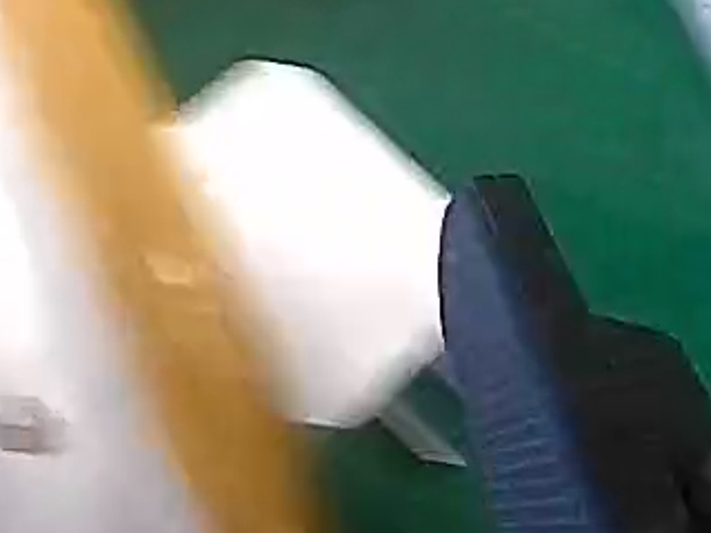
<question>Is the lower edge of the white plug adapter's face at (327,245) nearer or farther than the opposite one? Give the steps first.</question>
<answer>Normal (right, down, forward): [0.35, -0.43, -0.83]
Result: nearer</answer>
